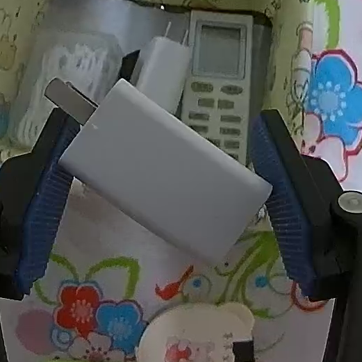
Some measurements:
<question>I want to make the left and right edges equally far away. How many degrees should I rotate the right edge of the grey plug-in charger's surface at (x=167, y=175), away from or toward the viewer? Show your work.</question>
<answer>Normal (right, down, forward): x=-0.01, y=0.13, z=-0.99
Result: turn it away from the viewer by 2°</answer>
